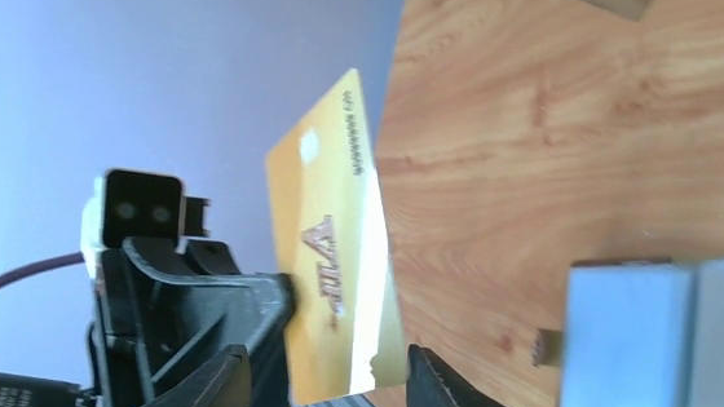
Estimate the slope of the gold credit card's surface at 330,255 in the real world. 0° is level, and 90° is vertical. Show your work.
Normal (right, down, forward): x=-0.79, y=-0.11, z=-0.61
Up: x=-0.92, y=-0.21, z=-0.33
Result: 19°
